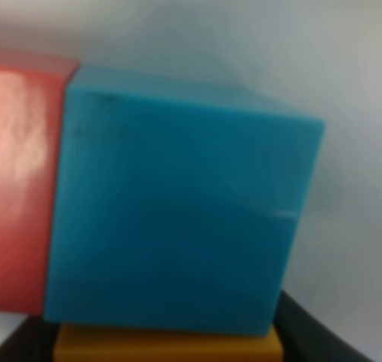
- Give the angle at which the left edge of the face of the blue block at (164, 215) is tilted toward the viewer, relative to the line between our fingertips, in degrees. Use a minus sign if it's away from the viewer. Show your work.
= Normal (right, down, forward): x=0.11, y=0.31, z=-0.94
Line between the fingertips: x=0.99, y=0.01, z=0.14
Result: -1
